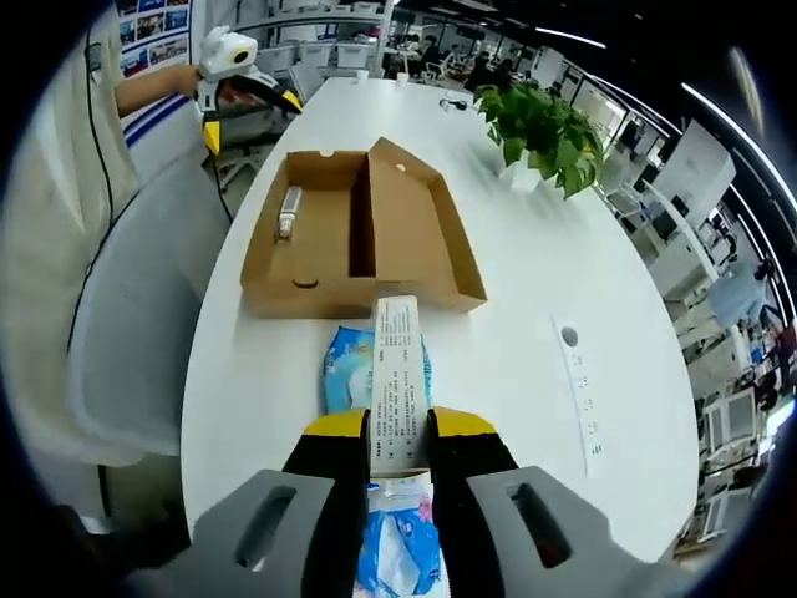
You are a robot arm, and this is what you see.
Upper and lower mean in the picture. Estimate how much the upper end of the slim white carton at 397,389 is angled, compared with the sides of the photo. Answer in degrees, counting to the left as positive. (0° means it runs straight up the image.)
1
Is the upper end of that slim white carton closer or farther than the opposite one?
farther
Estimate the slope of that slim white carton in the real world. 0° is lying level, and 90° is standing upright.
17 degrees
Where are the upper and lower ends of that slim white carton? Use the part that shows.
397,295 and 398,481
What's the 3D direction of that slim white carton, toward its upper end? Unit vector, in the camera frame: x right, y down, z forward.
[-0.01, -0.65, 0.76]
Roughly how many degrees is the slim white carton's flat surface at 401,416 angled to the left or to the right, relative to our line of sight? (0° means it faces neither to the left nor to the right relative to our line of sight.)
to the left by 2 degrees
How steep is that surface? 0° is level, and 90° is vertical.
22 degrees
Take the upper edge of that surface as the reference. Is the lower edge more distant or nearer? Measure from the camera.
nearer
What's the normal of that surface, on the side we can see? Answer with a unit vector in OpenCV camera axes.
[-0.05, -0.77, -0.63]
